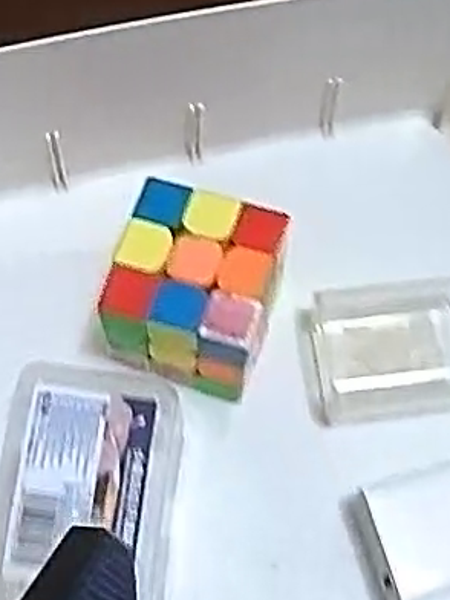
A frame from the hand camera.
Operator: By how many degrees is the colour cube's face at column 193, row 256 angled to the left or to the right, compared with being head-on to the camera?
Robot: 2° left
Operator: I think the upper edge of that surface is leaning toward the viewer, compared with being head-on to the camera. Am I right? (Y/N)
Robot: N
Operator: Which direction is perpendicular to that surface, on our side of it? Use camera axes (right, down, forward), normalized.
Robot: x=0.00, y=-0.42, z=-0.91
